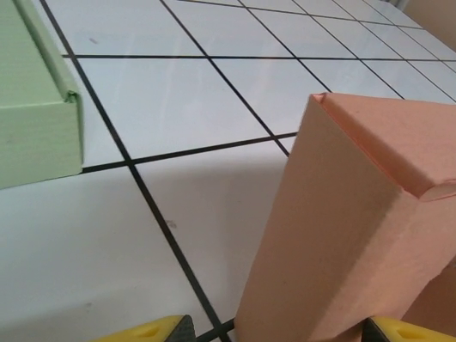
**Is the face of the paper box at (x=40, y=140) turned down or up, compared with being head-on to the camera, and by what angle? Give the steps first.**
Normal (right, down, forward): x=0.52, y=0.65, z=-0.56
Result: Down by 38 deg

